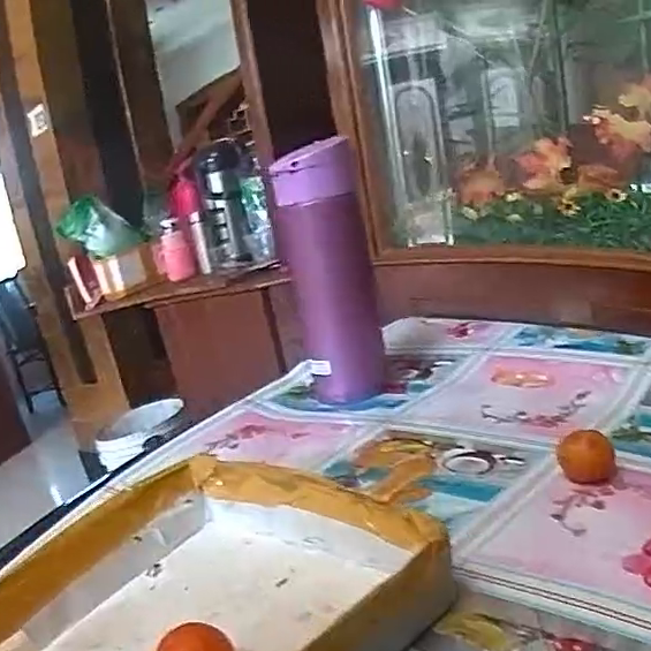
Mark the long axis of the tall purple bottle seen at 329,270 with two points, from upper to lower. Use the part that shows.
303,143 and 357,400

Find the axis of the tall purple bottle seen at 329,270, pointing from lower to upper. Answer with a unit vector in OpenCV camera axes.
(-0.22, -0.96, -0.19)

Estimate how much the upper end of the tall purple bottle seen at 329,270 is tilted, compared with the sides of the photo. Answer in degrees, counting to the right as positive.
-12

